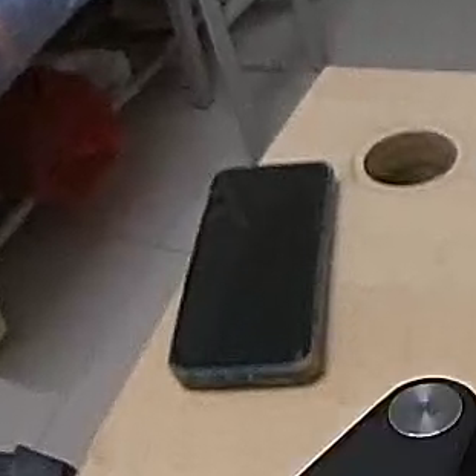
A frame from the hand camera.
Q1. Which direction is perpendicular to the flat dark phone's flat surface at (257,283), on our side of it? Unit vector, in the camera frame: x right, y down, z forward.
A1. (-0.28, -0.76, -0.58)

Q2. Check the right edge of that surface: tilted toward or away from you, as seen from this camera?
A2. Toward.

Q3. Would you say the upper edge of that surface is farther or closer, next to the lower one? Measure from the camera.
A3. Farther.

